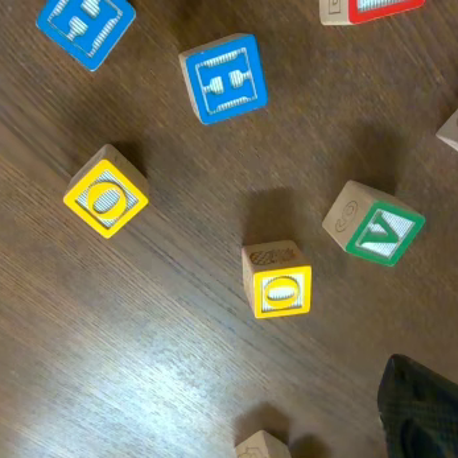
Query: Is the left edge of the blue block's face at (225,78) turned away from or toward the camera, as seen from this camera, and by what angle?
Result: Toward the camera by 10 degrees.
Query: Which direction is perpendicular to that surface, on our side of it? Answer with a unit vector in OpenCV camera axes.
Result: (0.18, 0.40, -0.90)
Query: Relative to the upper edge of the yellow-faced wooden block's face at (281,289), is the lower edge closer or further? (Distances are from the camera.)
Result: Further.
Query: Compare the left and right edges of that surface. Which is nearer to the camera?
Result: The left edge.
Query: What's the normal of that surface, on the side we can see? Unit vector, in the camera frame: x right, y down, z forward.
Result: (0.19, 0.43, -0.88)
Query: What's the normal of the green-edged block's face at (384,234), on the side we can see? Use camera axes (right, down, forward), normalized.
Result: (0.18, 0.42, -0.89)
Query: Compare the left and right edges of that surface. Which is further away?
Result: The right edge.
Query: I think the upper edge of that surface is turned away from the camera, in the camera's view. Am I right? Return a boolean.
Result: False
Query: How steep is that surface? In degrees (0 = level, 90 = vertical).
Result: 0 degrees.
